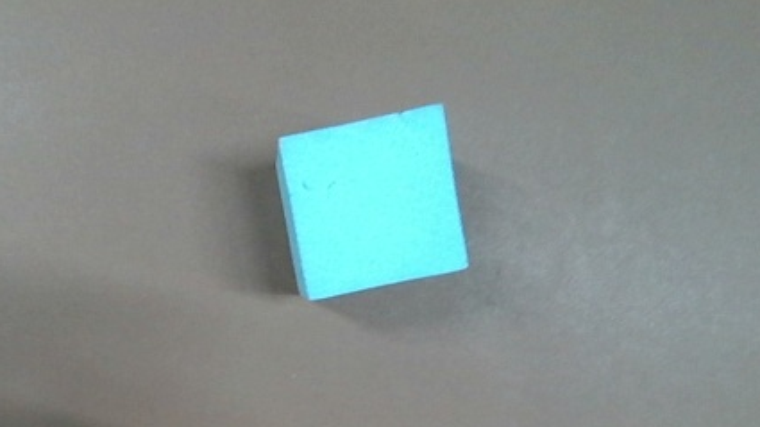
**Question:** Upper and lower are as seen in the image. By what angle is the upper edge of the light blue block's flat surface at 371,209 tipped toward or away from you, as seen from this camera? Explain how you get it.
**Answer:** Normal (right, down, forward): [0.14, -0.09, -0.99]
Result: Away by 6°

